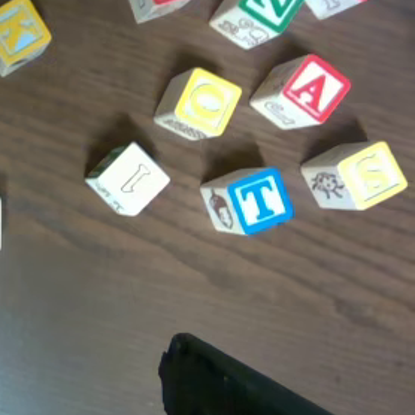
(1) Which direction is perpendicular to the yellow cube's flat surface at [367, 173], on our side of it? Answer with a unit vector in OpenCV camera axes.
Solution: [0.46, 0.07, -0.89]
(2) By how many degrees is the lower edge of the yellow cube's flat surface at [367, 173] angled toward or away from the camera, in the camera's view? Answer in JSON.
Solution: {"direction": "away", "degrees": 1}
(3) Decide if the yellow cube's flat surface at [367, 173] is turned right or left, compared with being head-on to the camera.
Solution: right
